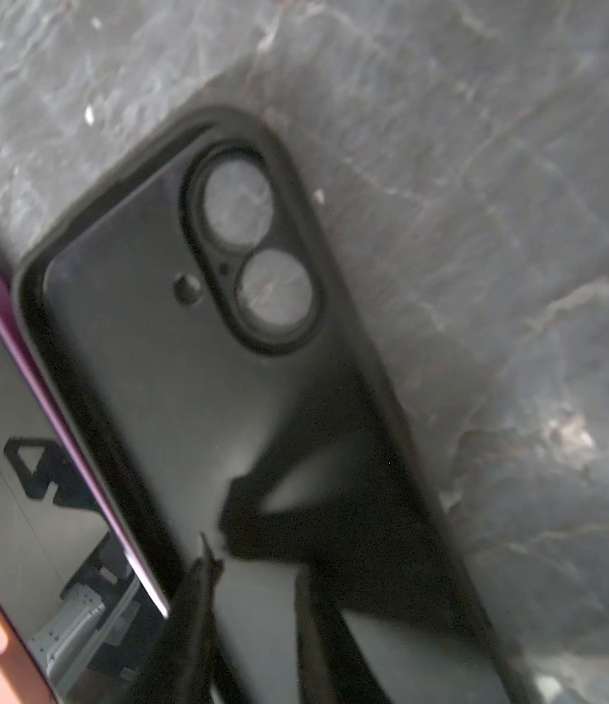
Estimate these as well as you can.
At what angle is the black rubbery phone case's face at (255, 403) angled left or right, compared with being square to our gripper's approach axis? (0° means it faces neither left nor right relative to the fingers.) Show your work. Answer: Normal (right, down, forward): (-0.23, 0.26, -0.94)
Fingers: (-0.12, -0.45, 0.89)
Result: left by 21 deg
